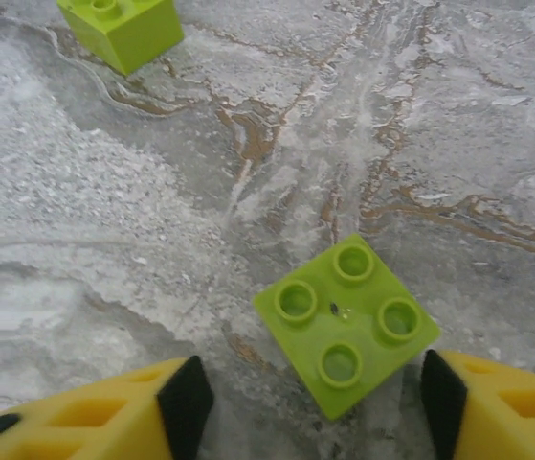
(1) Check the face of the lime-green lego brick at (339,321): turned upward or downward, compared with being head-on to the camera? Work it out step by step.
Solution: Normal (right, down, forward): [-0.14, -0.45, -0.88]
Result: Up.
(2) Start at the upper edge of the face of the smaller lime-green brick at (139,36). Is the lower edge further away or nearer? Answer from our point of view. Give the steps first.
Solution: Normal (right, down, forward): [0.73, 0.56, -0.39]
Result: Further away.
